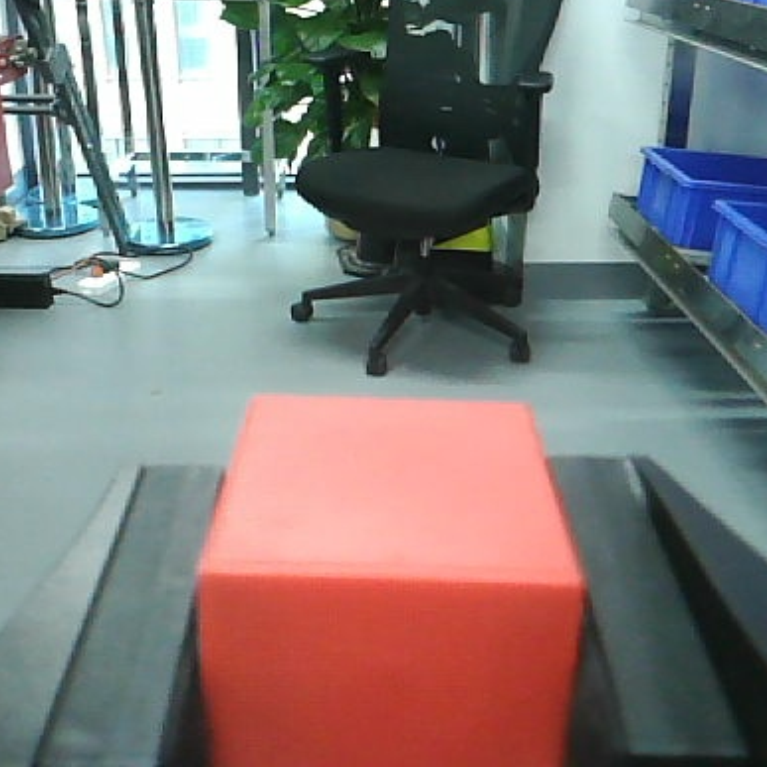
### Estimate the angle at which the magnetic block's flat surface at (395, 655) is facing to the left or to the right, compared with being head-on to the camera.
1 degree right

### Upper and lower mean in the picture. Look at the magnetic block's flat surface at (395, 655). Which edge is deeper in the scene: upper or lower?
lower

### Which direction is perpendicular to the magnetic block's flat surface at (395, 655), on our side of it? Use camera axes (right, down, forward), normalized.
x=0.01, y=0.40, z=-0.92

